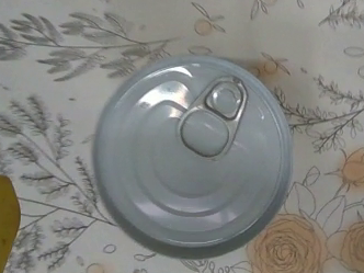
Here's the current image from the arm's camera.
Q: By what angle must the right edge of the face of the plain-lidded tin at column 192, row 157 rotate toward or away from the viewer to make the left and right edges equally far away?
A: Turn it 6 deg away from the viewer.
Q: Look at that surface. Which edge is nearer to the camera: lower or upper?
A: The upper edge.
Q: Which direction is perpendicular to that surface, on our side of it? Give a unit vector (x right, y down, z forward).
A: x=-0.12, y=0.14, z=-0.98
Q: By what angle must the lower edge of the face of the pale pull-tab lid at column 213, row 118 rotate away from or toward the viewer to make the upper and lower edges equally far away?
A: Turn it 6 deg toward the viewer.
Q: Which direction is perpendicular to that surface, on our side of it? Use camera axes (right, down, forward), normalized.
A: x=-0.11, y=0.15, z=-0.98
